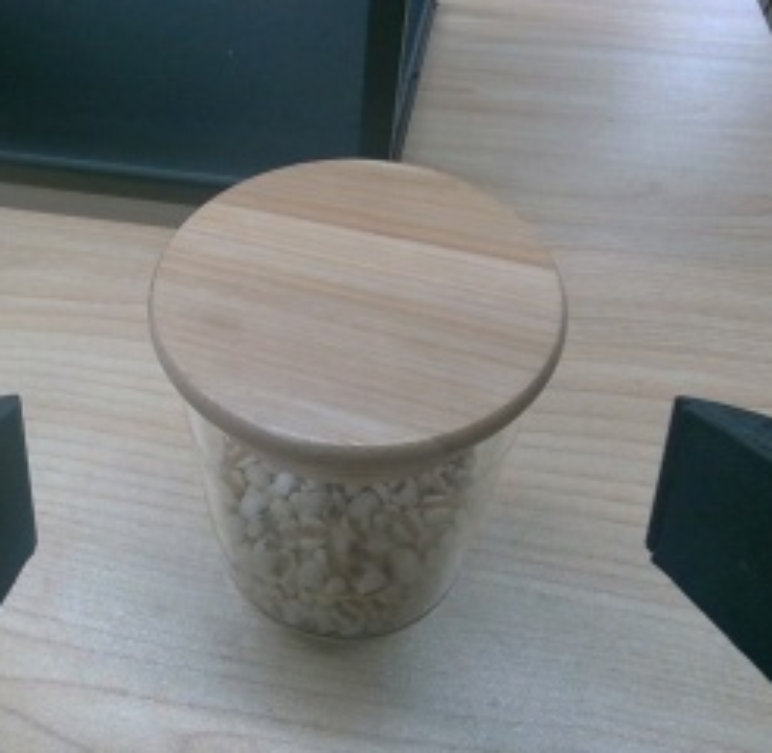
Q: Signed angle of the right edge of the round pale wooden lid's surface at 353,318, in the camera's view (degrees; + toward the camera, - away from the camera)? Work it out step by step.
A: Normal (right, down, forward): (0.08, -0.62, -0.78)
Result: -3
